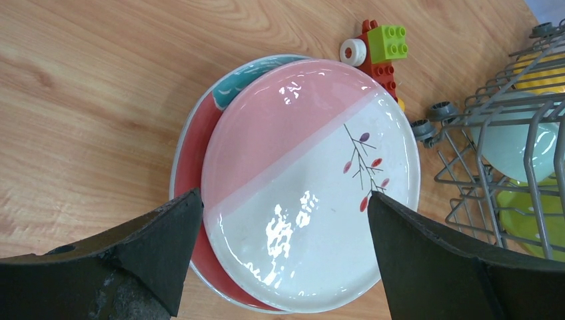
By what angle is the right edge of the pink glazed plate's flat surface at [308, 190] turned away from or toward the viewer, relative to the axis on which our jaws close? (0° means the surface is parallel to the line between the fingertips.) 25° away from the viewer
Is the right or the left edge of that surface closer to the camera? The left edge
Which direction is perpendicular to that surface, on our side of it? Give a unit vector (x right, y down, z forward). (0.41, 0.00, -0.91)
